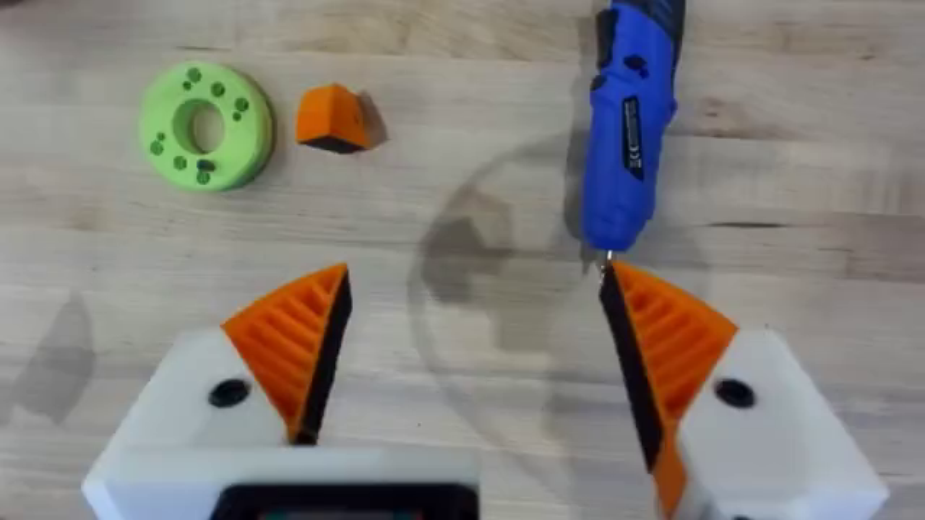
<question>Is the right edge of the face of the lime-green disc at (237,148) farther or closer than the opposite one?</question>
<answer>closer</answer>
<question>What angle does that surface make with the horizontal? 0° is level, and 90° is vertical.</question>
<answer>0 degrees</answer>
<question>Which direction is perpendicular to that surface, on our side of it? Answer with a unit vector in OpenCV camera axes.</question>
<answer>x=-0.09, y=0.12, z=-0.99</answer>
